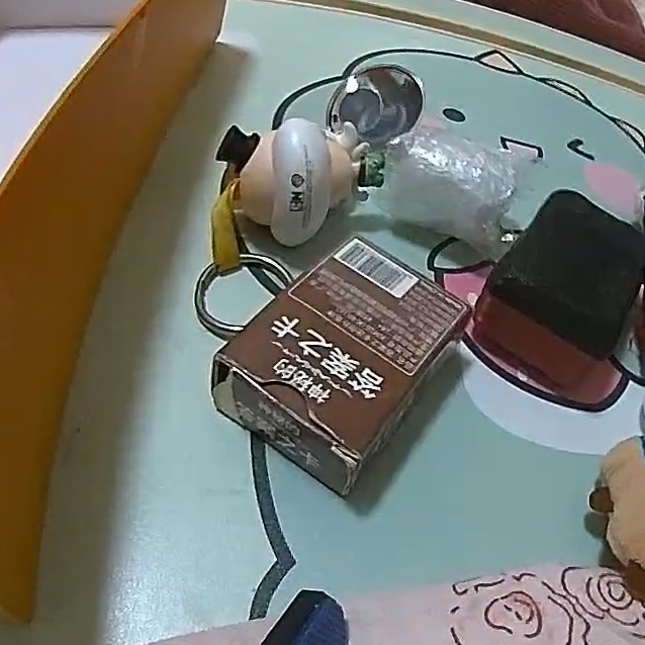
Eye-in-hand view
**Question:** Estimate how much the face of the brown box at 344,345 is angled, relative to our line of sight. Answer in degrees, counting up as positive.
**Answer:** 38

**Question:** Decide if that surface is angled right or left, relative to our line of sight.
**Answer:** right

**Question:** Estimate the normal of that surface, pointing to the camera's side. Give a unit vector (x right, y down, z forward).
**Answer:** [0.18, -0.62, -0.76]

